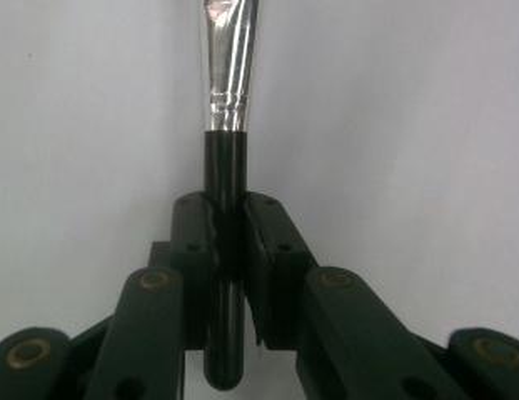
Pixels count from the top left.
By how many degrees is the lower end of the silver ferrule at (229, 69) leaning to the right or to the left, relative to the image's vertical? 2 deg left
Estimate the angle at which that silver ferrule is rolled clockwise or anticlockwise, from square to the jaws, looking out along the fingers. 1 deg clockwise
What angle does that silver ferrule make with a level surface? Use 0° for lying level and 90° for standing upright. 6 deg
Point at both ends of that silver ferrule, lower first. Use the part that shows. (227, 131) and (231, 0)
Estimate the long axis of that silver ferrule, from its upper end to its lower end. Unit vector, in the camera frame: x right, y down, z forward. [-0.04, 0.99, 0.10]
